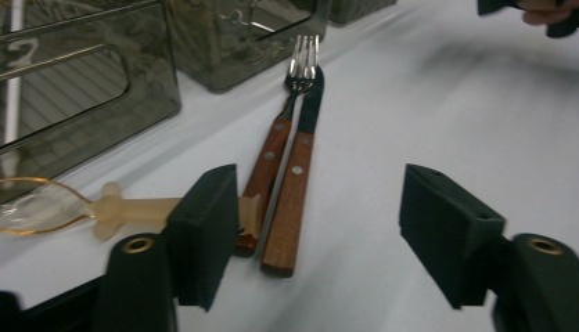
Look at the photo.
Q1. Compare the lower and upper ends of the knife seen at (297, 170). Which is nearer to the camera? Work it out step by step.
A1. Ends: upper (319, 67); lower (275, 275)
Axis, lower to upper (right, down, forward): [0.16, -0.67, 0.72]
Result: the lower end

